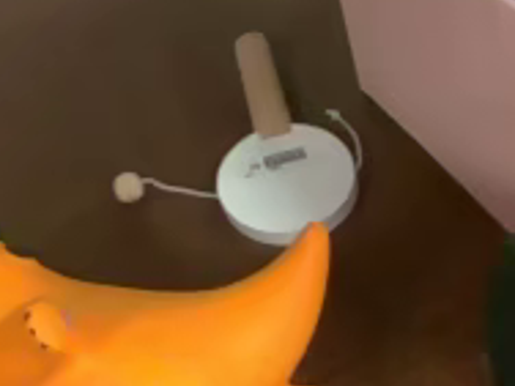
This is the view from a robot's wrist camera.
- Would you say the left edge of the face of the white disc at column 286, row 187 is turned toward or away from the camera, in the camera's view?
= away from the camera
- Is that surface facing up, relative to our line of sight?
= yes
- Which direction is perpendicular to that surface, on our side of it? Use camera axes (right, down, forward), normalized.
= (-0.25, -0.63, -0.74)
